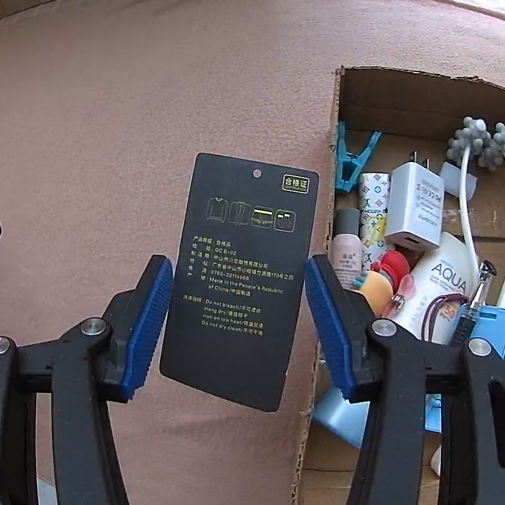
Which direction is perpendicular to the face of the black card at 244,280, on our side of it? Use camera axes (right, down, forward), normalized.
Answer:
(-0.04, -0.05, -1.00)
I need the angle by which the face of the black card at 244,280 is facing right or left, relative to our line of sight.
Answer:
Left by 4°.
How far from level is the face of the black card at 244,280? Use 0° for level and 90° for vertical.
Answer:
11°.
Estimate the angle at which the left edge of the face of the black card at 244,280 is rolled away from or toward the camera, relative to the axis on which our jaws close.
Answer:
Away by 5°.
